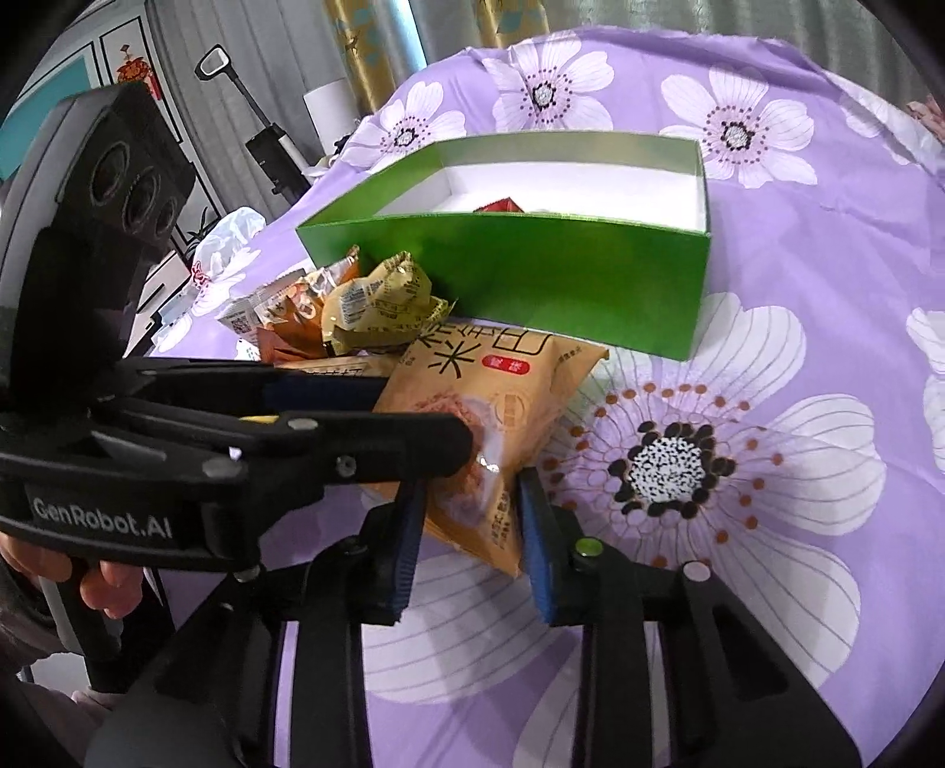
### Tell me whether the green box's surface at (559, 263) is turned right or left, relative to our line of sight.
Left.

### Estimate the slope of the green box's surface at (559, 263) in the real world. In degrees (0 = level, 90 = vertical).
89°.

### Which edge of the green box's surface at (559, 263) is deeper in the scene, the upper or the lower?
Lower.

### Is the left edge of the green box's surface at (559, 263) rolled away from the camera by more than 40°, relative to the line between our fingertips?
No.

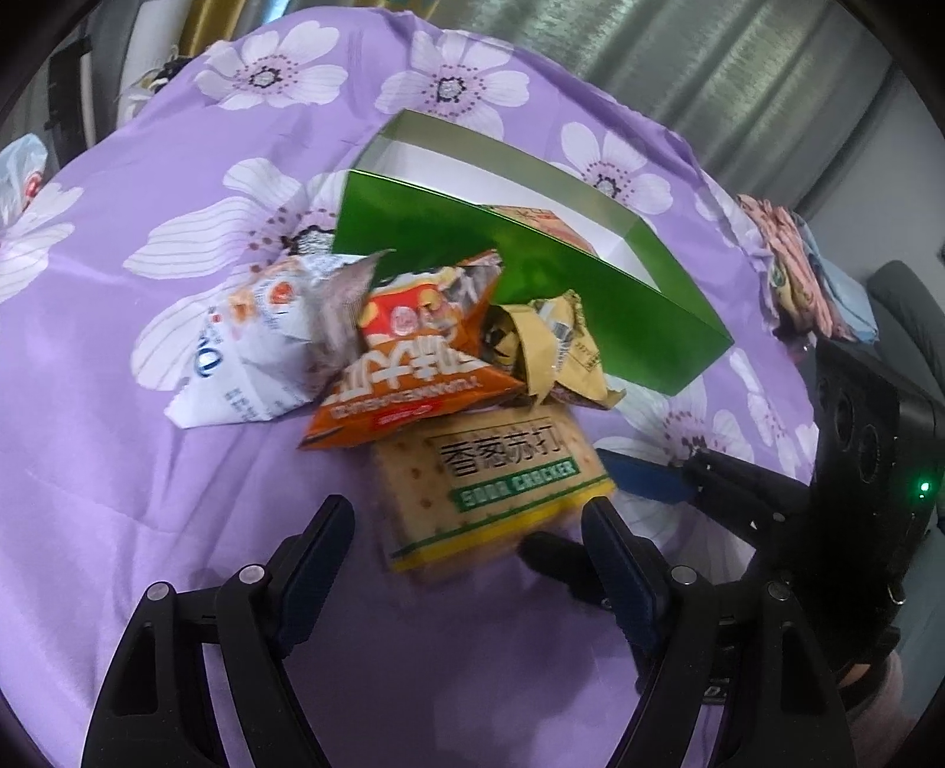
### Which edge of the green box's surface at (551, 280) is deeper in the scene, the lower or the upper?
Lower.

